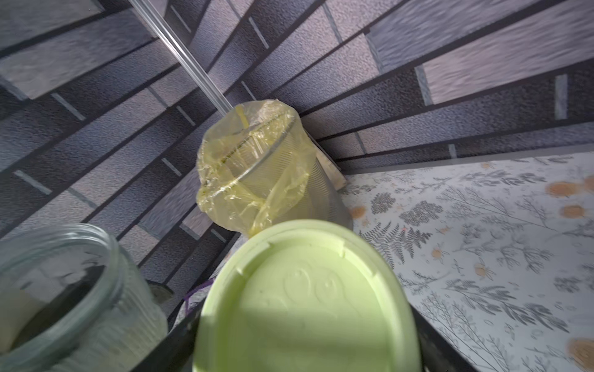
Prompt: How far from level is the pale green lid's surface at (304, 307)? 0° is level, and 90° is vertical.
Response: 47 degrees

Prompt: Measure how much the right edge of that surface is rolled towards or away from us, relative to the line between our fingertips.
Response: 1 degree towards

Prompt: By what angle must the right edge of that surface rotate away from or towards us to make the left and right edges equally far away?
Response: 0 degrees

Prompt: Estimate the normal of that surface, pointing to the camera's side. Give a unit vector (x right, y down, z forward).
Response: [-0.04, -0.35, -0.94]

